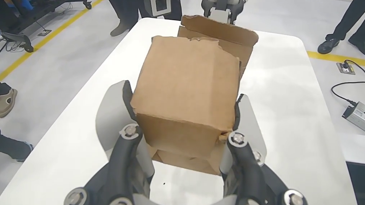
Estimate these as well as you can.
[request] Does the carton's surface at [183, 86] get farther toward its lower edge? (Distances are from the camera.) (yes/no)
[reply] no
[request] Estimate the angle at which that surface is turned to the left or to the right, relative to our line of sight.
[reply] left by 2 degrees
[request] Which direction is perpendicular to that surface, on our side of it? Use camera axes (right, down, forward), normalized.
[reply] [-0.03, -0.38, -0.92]
